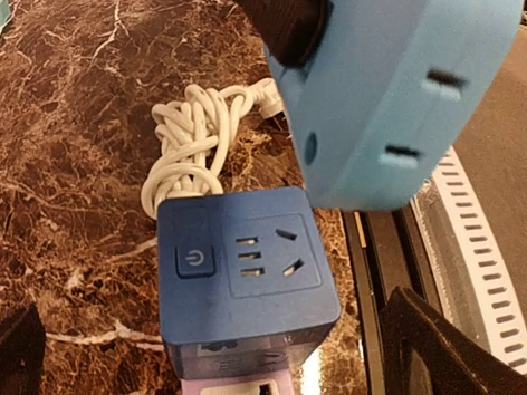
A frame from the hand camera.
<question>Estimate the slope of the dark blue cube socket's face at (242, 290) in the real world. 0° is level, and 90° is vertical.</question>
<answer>2 degrees.</answer>
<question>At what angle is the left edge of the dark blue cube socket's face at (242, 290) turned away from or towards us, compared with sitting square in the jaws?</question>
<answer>0 degrees.</answer>
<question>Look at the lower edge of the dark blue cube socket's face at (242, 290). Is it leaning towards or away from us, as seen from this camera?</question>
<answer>Towards.</answer>
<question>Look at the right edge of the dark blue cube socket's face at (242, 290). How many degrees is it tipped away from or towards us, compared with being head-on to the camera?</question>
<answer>Away by 6 degrees.</answer>
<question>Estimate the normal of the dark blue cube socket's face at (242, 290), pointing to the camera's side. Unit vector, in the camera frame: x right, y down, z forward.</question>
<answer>[0.12, -0.60, -0.79]</answer>
